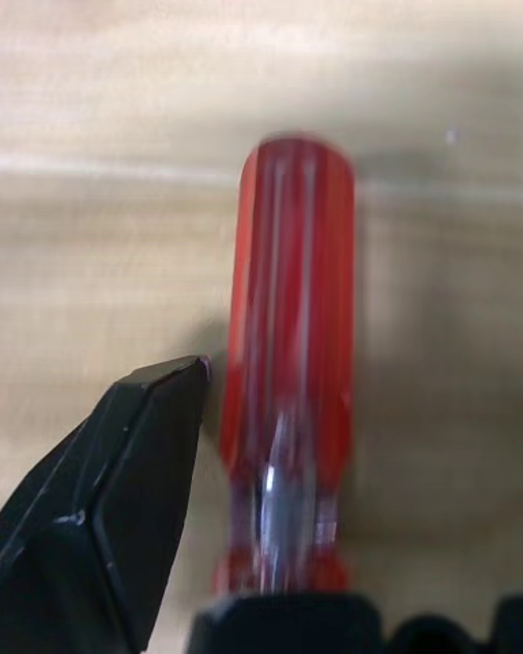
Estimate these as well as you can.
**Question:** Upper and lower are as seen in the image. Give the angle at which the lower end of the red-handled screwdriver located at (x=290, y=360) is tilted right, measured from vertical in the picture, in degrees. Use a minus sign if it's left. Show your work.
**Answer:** Ends: lower (x=280, y=595); upper (x=301, y=135)
Result: -3

